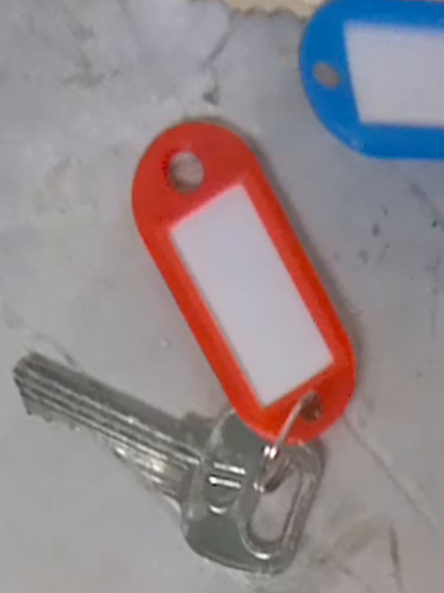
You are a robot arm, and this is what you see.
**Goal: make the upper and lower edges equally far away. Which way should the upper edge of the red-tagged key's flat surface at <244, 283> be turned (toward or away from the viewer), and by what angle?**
turn it toward the viewer by 18 degrees

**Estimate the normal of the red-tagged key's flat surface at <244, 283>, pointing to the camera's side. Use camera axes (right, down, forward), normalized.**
x=-0.16, y=-0.30, z=-0.94

